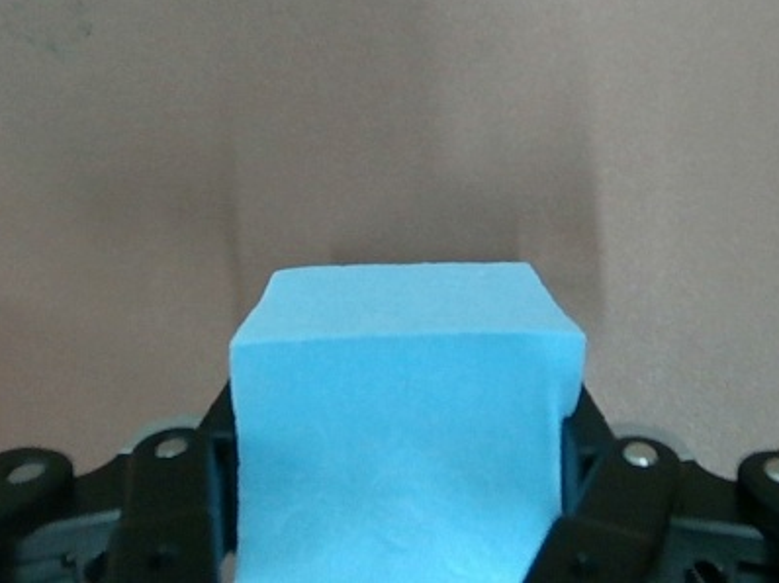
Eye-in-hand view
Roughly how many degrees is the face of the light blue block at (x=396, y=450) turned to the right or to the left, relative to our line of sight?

1° to the right.

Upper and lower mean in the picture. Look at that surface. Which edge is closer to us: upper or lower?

The upper edge.

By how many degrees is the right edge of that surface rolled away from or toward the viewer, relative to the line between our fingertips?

5° away from the viewer.

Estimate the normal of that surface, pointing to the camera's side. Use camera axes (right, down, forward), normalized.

x=0.00, y=0.22, z=-0.98

